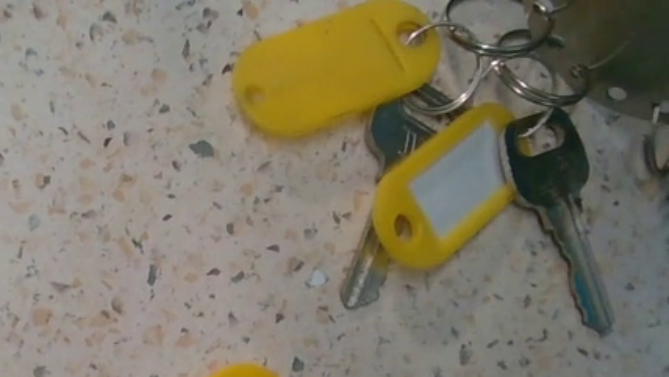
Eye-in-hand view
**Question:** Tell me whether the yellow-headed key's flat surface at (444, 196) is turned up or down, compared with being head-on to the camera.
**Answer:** Up

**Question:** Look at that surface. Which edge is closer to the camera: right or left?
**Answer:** The left edge

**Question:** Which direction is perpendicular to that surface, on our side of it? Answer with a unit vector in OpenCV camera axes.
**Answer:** x=0.55, y=-0.37, z=-0.74

